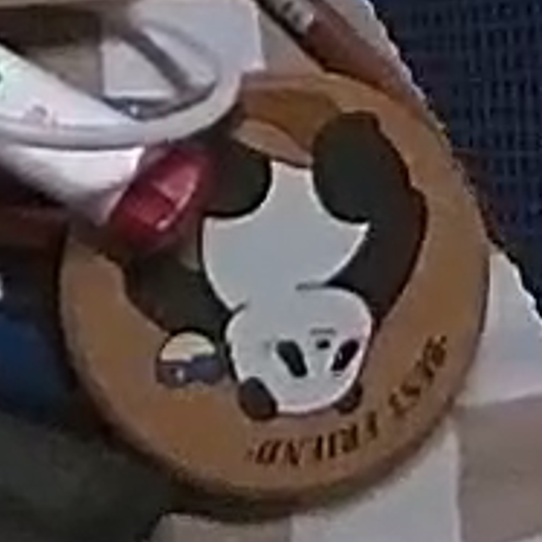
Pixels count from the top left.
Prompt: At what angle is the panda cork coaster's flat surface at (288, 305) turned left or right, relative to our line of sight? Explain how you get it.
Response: Normal (right, down, forward): (0.35, -0.20, -0.91)
Result: 22 degrees right

